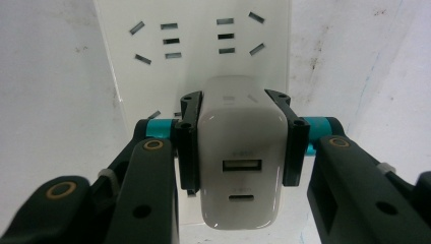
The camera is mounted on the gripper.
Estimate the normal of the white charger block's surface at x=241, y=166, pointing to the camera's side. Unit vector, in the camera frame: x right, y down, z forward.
x=0.01, y=0.34, z=-0.94
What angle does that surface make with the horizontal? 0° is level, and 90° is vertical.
3 deg
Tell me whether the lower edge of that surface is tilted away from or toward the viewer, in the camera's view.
away
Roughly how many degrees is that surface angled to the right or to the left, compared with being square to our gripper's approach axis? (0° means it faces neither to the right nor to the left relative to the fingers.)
0 deg
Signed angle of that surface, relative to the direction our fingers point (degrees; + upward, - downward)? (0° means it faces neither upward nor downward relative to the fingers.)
-2
